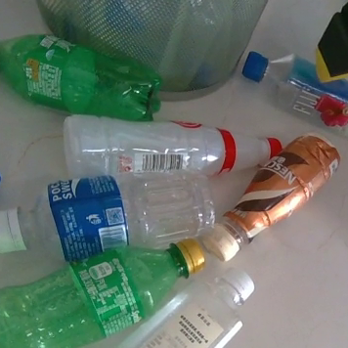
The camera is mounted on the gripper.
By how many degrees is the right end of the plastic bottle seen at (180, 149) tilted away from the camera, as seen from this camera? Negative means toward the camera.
23
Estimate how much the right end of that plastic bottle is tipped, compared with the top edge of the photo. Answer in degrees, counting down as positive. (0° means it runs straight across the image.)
2
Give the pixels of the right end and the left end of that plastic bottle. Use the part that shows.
(280, 152) and (64, 145)
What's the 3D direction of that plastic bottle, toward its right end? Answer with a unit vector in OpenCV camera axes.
x=0.94, y=-0.03, z=0.35
